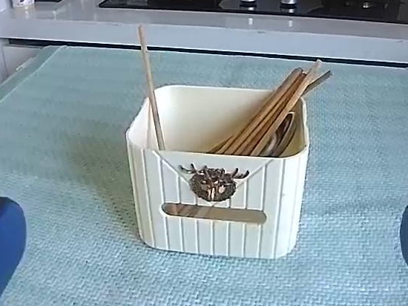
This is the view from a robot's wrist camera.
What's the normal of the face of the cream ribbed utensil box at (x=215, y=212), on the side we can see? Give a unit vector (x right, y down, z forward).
[-0.15, 0.57, -0.81]
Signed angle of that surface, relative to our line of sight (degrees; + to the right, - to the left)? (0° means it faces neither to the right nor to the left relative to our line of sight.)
-10
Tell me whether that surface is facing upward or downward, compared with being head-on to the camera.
Down
